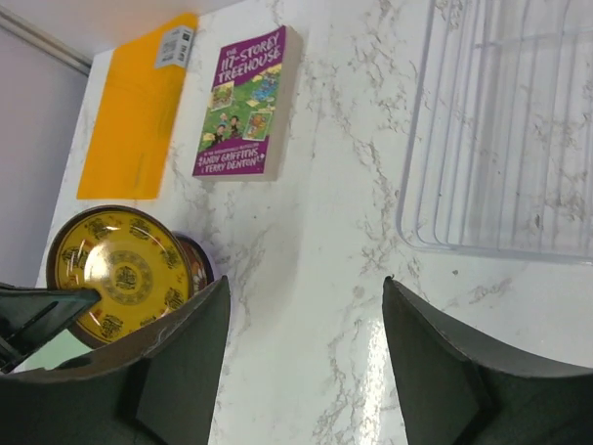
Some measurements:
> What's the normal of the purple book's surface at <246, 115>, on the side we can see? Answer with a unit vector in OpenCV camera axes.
x=-0.57, y=-0.23, z=-0.79
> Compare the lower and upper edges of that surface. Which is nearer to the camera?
The lower edge.
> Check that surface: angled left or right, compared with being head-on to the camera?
Left.
